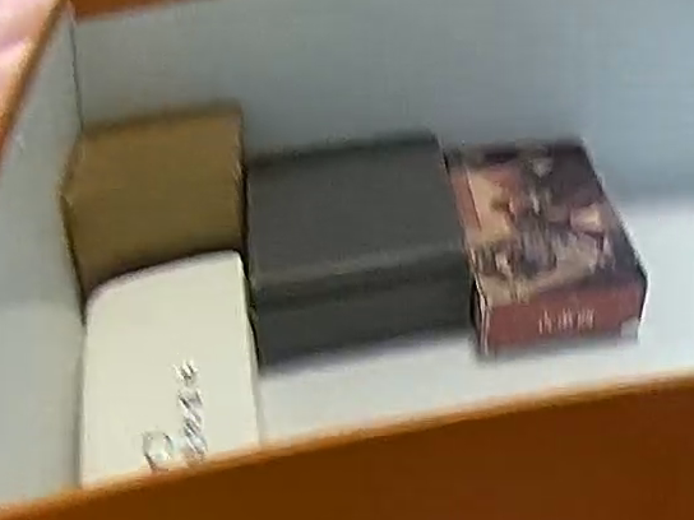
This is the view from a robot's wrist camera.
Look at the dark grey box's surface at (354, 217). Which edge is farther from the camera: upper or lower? upper
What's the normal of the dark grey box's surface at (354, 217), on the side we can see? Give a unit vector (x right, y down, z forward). x=-0.04, y=-0.76, z=-0.65
